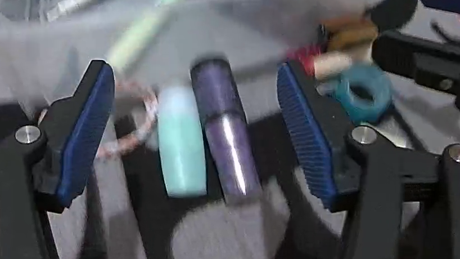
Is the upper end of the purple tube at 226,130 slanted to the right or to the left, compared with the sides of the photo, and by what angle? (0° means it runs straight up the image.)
To the left by 15°.
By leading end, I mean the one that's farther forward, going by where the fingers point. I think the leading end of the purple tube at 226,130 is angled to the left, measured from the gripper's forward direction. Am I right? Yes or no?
Yes.
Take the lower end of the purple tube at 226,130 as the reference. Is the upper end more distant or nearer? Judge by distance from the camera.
More distant.
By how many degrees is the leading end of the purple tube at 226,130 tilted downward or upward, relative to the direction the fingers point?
Upward by 29°.
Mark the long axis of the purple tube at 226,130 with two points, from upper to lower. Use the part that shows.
207,59 and 245,199
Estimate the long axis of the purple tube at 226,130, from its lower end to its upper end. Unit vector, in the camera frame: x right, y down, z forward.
x=-0.25, y=-0.91, z=0.32
